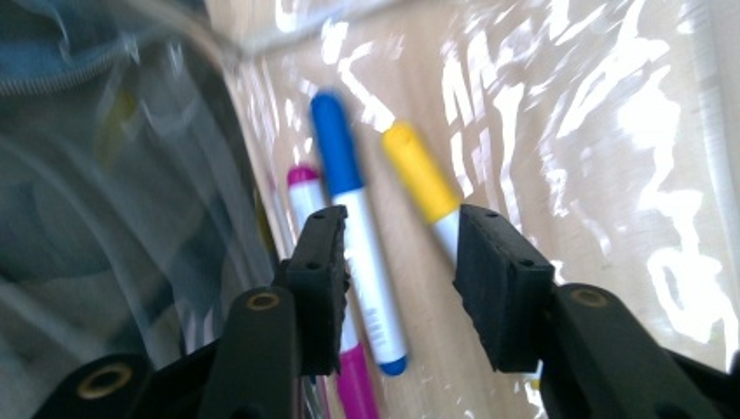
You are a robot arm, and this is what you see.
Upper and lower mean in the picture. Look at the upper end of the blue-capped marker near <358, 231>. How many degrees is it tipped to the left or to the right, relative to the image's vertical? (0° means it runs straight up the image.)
to the left by 14°
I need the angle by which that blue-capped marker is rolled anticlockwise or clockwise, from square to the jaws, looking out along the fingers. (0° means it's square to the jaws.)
anticlockwise by 15°
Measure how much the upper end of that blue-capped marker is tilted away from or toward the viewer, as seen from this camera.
toward the viewer by 6°
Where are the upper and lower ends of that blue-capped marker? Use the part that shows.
<323, 91> and <395, 375>
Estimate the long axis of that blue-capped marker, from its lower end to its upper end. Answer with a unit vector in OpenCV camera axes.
(-0.24, -0.97, -0.05)
